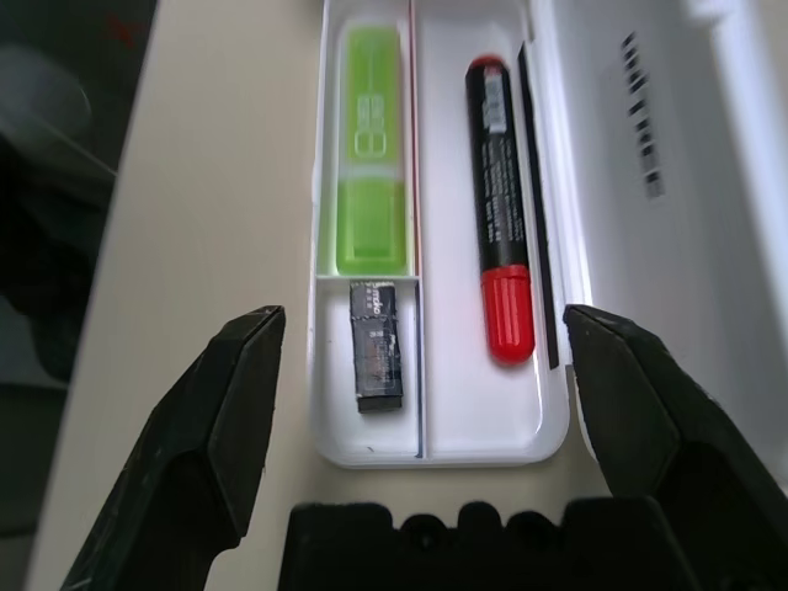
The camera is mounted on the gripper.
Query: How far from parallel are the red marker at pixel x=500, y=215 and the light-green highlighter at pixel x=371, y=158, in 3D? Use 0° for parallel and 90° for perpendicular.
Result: 2°
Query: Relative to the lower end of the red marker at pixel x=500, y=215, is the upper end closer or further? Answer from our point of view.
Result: Further
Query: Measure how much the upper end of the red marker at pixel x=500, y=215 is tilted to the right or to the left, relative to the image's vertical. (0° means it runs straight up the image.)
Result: 6° left
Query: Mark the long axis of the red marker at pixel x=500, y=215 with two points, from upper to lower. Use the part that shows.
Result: x=483, y=56 and x=514, y=363
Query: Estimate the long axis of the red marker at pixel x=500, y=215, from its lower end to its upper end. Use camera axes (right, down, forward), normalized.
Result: [-0.03, -0.97, 0.26]
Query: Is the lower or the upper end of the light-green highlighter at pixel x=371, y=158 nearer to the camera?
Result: Lower
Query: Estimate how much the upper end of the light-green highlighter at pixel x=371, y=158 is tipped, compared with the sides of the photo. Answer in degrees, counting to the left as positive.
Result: 0
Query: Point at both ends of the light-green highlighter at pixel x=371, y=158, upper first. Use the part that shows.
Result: x=372, y=26 and x=371, y=275
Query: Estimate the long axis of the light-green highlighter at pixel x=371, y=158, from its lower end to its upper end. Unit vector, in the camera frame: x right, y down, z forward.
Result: [-0.01, -0.96, 0.28]
